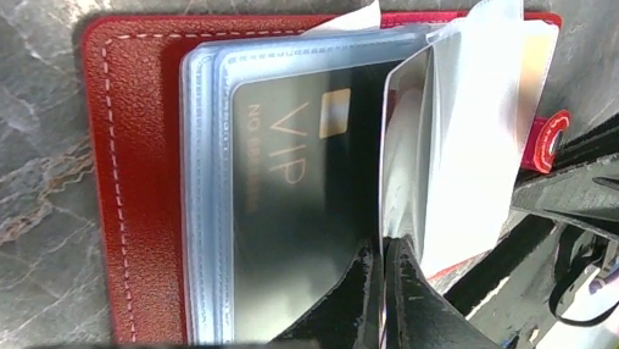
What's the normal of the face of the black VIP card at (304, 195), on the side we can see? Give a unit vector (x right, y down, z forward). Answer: (0.61, 0.39, -0.69)
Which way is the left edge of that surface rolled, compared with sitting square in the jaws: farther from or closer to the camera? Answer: Closer.
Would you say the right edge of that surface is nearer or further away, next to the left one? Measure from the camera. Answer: Further away.
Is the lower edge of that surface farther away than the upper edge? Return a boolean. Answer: True
